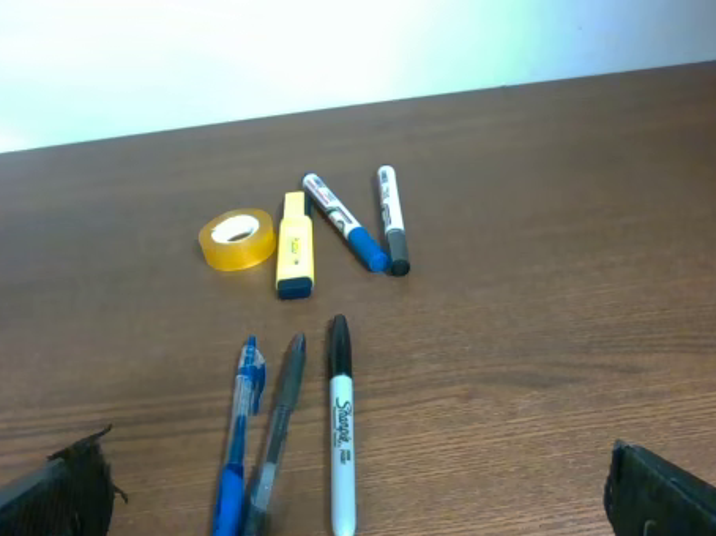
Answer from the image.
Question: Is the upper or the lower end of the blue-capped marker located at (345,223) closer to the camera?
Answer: the lower end

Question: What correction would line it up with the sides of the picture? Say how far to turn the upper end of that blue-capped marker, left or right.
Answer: turn it 39 degrees right

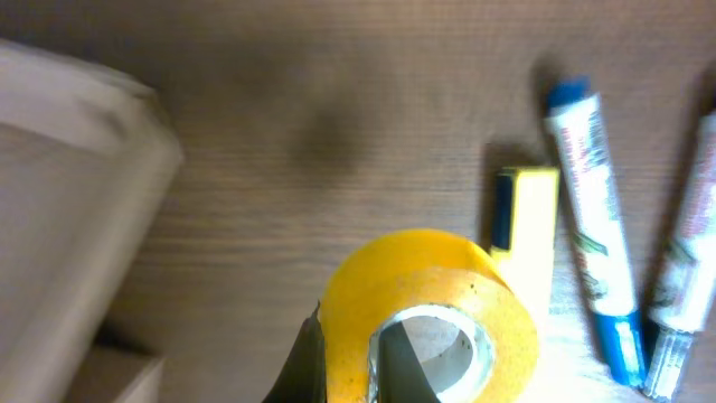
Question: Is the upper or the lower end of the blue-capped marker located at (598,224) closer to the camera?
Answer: the upper end

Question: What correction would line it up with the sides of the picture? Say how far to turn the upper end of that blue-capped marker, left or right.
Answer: turn it 10 degrees right

